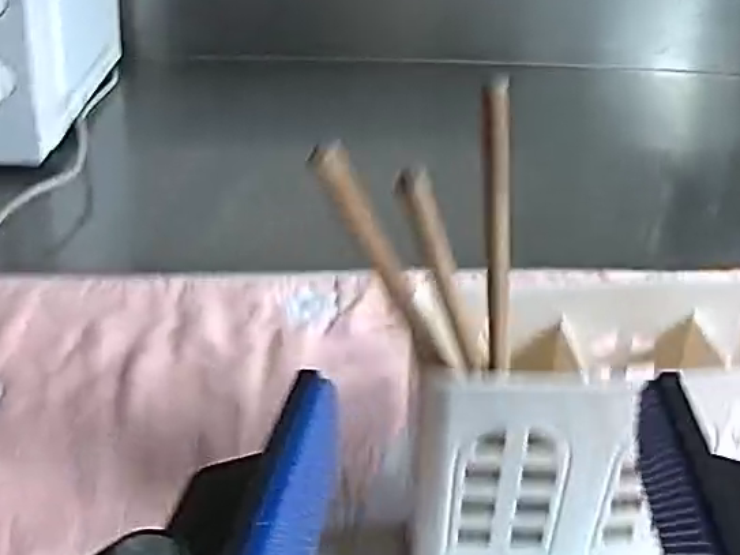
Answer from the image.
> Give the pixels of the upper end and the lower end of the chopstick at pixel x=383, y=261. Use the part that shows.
x=321, y=145 and x=446, y=376
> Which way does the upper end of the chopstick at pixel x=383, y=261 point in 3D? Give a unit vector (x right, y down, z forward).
x=-0.39, y=-0.69, z=-0.62
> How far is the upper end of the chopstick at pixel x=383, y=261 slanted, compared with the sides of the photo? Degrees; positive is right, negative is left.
-29
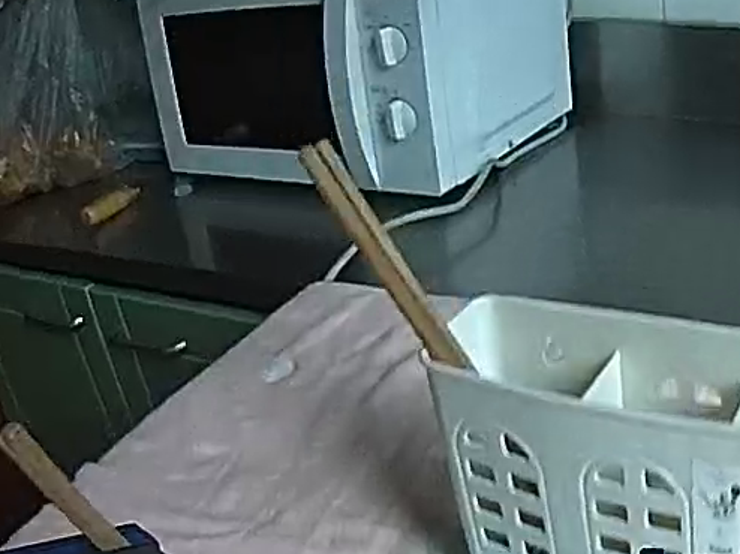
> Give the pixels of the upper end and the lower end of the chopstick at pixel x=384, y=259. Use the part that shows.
x=310, y=142 and x=461, y=375
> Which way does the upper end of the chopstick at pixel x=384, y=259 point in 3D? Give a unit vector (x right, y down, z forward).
x=-0.56, y=-0.82, z=-0.15
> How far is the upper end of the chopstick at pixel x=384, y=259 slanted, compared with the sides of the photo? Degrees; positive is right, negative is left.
-33
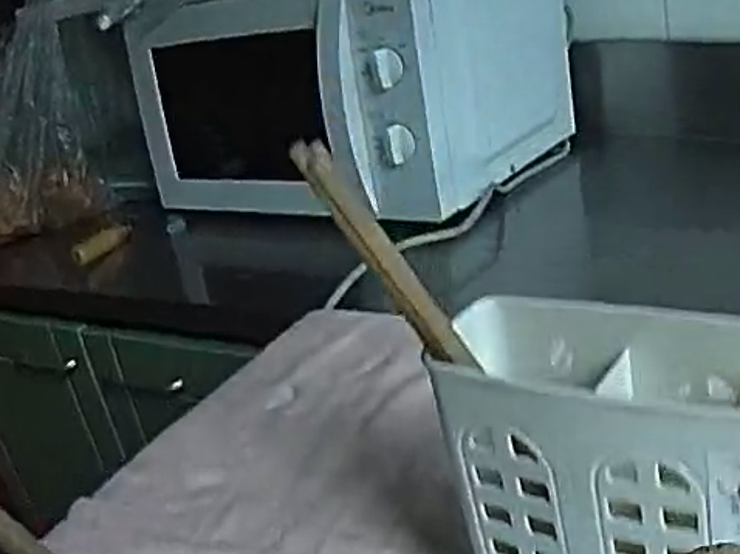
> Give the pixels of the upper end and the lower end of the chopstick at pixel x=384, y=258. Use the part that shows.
x=300, y=140 and x=471, y=375
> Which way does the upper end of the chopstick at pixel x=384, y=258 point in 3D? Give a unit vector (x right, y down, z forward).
x=-0.60, y=-0.80, z=0.00
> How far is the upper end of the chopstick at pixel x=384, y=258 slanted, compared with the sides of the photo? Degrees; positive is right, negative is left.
-36
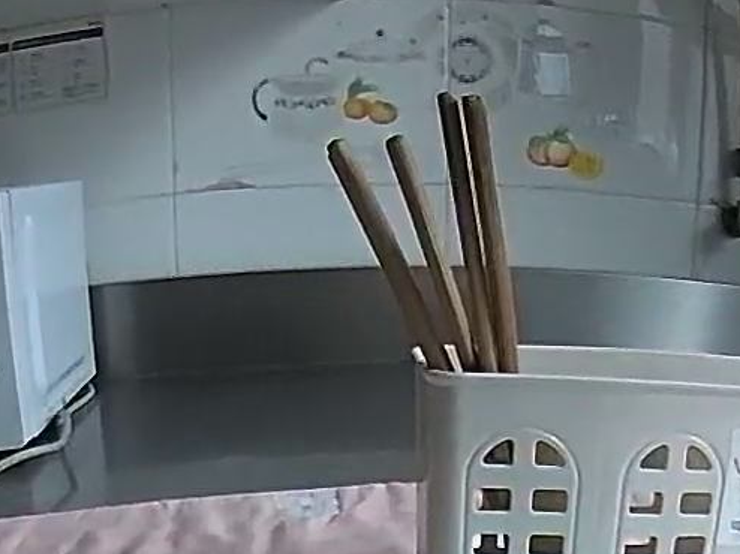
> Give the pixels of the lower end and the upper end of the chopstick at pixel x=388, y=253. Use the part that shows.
x=440, y=367 and x=334, y=141
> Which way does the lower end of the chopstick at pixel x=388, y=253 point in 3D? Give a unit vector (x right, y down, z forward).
x=0.41, y=0.89, z=0.21
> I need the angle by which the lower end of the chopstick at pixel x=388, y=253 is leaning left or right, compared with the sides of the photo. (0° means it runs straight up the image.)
25° right.
